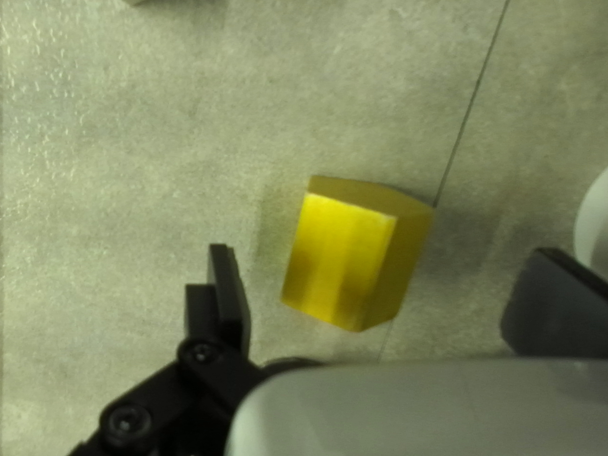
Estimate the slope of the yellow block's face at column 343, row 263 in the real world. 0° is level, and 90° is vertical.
35 deg.
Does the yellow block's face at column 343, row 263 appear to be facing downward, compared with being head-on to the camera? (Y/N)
Y
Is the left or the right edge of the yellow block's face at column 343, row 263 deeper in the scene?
The left edge.
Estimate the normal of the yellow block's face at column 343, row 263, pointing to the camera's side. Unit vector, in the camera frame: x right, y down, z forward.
x=-0.34, y=0.21, z=-0.92
